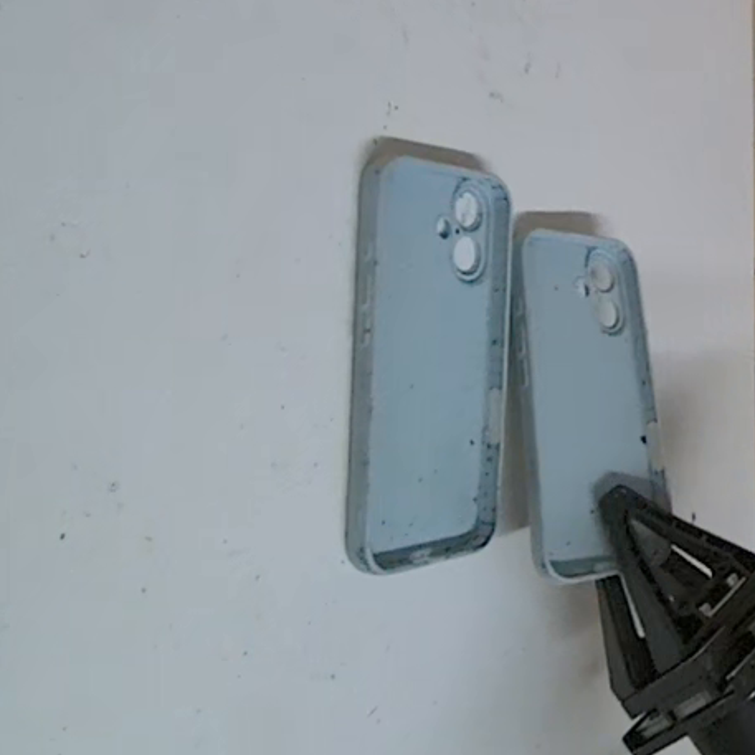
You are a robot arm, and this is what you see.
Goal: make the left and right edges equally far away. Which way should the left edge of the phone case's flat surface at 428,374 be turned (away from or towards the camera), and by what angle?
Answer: turn it away from the camera by 49°
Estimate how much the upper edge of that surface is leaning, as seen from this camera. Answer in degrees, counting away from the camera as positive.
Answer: -2
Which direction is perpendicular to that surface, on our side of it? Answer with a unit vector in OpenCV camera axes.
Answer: x=0.73, y=0.03, z=-0.69
